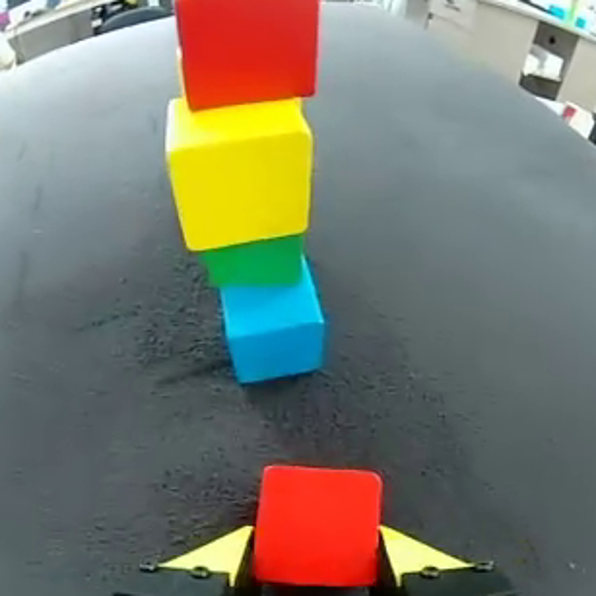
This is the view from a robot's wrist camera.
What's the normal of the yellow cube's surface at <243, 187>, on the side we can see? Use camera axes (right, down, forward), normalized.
(0.22, 0.69, -0.69)
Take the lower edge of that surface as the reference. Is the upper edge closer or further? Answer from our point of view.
Closer
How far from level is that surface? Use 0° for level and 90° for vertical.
84°
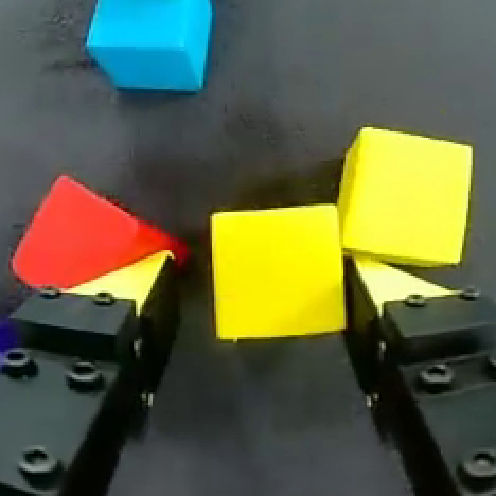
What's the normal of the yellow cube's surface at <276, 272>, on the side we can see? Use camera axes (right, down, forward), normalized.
(-0.08, -0.06, -0.99)
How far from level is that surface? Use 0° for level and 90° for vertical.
2°
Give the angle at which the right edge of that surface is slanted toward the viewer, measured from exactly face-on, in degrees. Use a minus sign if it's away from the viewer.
1
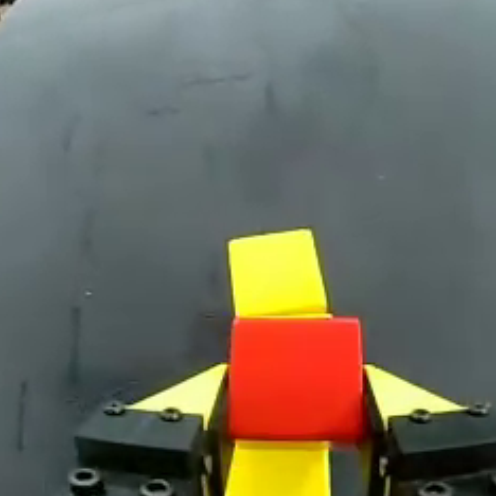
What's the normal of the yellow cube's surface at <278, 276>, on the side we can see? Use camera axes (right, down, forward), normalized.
(-0.08, -0.49, -0.87)
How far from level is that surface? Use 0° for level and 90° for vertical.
3°
